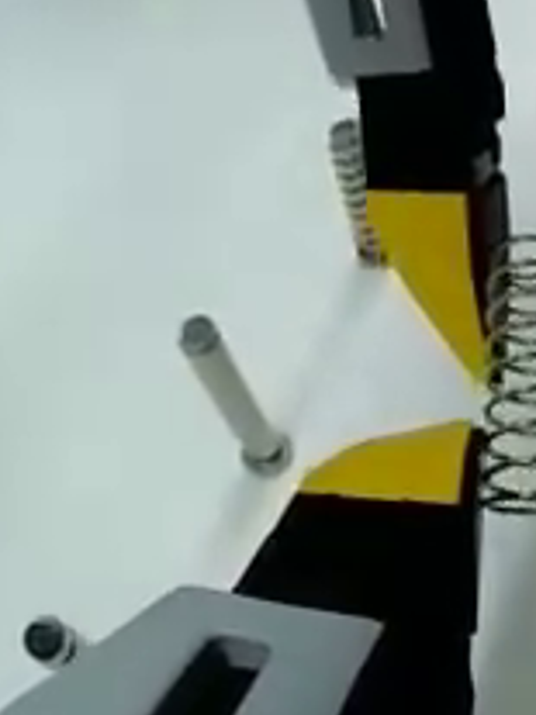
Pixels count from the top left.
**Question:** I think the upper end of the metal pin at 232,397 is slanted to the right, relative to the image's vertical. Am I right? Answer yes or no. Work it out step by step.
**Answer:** Ends: upper 188,319; lower 280,472
Result: no

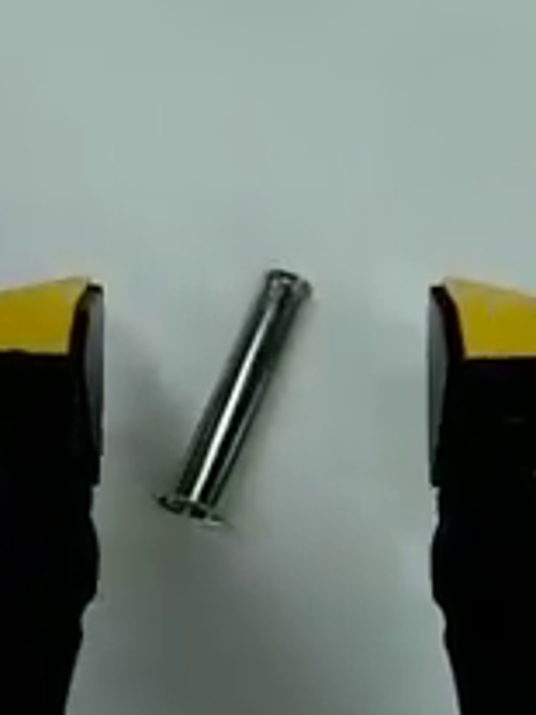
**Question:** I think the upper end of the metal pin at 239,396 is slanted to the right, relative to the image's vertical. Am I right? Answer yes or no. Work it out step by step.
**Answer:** Ends: upper 290,272; lower 185,516
Result: yes

